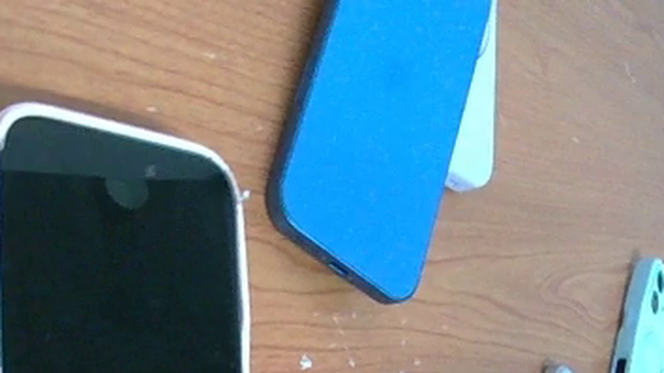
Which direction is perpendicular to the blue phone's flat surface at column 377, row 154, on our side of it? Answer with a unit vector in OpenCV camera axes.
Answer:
(0.71, -0.25, -0.65)
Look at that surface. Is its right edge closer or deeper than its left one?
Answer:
deeper
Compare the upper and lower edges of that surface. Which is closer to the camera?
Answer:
the lower edge
